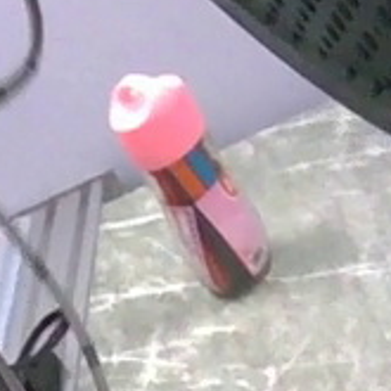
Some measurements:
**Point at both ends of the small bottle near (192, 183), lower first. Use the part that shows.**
(253, 287) and (129, 74)

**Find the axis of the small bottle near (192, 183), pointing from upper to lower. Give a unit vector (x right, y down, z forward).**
[0.46, 0.75, 0.47]

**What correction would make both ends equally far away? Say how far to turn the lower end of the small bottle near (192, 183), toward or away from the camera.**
turn it 28° toward the camera

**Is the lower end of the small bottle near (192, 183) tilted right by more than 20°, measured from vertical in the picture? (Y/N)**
Y

